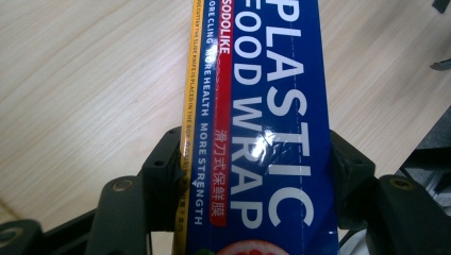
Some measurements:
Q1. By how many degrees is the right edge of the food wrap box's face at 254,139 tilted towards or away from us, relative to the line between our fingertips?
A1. Away by 3 deg.

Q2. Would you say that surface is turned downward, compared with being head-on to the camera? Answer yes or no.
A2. No.

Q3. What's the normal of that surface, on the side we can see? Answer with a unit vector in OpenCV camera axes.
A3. (0.05, -0.29, -0.96)

